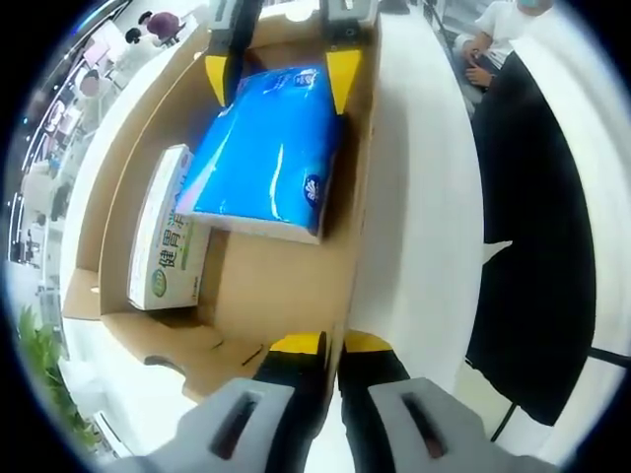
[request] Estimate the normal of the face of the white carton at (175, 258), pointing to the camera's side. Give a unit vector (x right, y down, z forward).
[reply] (0.98, 0.15, -0.15)
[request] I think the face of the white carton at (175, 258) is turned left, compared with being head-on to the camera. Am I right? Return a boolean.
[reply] false
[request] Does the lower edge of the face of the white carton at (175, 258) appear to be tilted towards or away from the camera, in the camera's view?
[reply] away
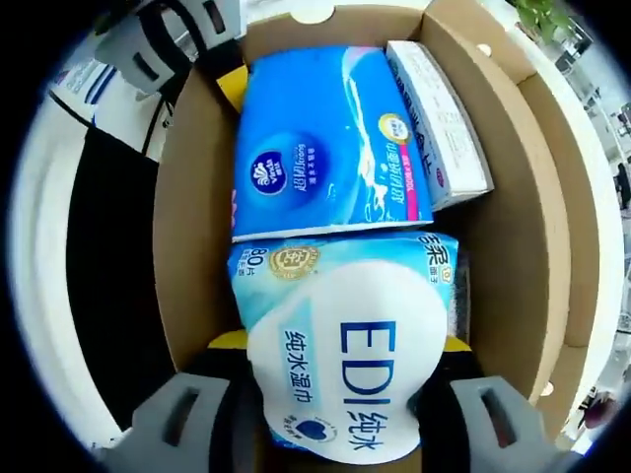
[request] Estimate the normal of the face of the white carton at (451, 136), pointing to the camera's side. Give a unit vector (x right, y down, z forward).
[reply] (-0.17, -0.09, -0.98)
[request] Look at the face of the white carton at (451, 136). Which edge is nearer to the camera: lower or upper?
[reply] lower
